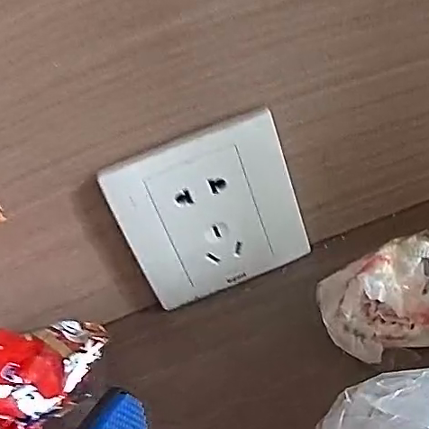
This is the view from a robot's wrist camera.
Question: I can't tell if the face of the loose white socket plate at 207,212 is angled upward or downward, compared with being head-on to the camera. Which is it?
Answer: Down.

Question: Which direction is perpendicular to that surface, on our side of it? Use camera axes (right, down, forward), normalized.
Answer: (0.16, 0.48, -0.86)

